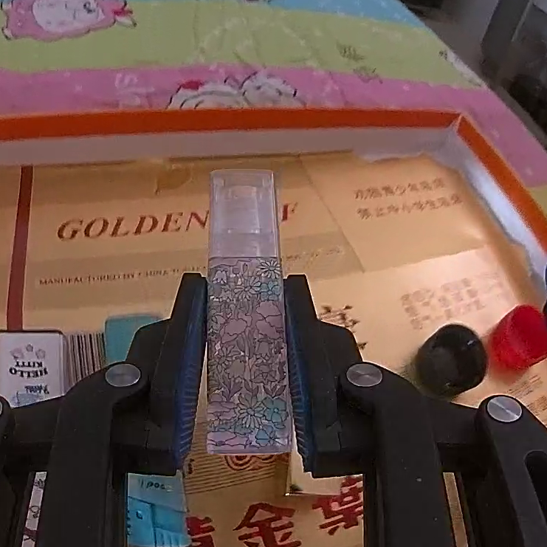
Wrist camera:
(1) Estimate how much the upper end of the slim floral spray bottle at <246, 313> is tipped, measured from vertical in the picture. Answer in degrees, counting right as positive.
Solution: -2
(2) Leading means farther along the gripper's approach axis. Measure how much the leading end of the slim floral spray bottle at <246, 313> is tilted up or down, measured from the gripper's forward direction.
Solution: 40° up.
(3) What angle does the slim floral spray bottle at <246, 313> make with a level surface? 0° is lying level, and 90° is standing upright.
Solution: 13°.
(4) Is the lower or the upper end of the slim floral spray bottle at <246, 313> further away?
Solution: Upper.
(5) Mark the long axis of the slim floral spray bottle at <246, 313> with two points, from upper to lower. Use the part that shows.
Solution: <241, 169> and <250, 456>
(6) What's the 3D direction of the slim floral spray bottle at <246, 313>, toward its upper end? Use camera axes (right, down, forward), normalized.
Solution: [-0.06, -0.93, 0.37]
